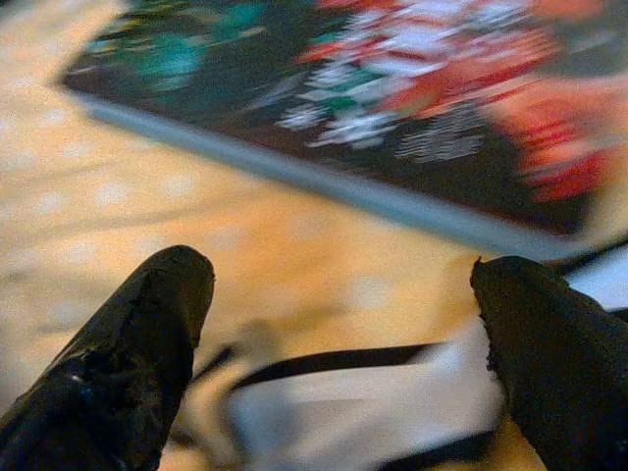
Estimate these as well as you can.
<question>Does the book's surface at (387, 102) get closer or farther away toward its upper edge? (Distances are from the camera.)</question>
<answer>farther away</answer>
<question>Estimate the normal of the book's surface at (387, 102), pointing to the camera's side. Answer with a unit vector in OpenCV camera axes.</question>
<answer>(-0.25, -0.37, -0.89)</answer>
